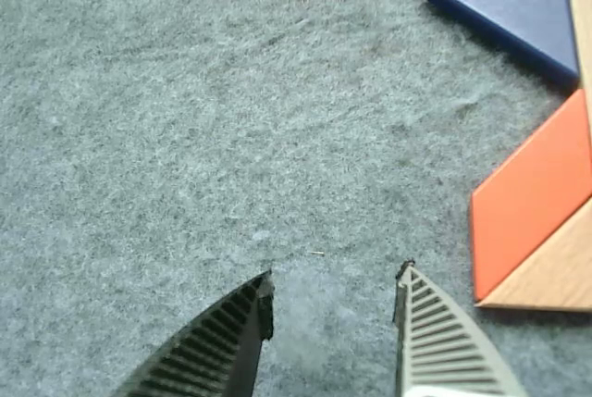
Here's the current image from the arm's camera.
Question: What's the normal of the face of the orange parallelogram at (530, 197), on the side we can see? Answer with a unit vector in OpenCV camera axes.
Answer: [-0.36, -0.22, -0.91]

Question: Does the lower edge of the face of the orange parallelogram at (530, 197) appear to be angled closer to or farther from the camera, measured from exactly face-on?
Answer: closer

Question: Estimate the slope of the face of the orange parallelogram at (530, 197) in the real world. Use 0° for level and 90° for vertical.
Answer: 6°

